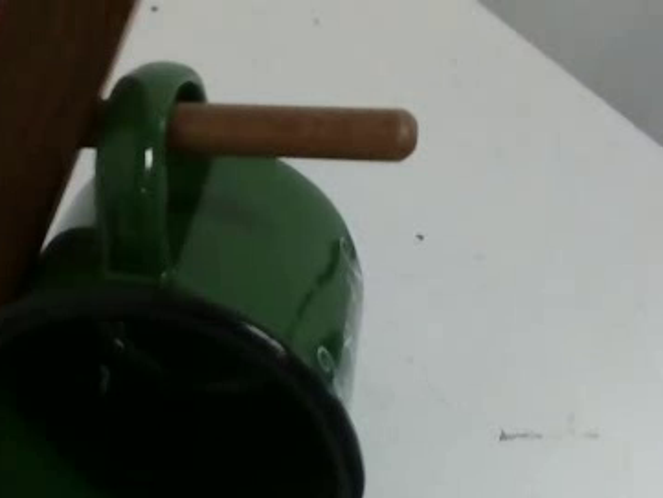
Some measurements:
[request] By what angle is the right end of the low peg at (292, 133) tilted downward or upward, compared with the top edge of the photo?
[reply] 2 degrees down.
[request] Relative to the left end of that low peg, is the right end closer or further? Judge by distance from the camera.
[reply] Closer.
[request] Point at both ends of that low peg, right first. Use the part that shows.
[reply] (418, 137) and (169, 127)
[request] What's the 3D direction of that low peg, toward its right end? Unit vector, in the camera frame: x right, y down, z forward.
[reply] [0.98, 0.08, -0.17]
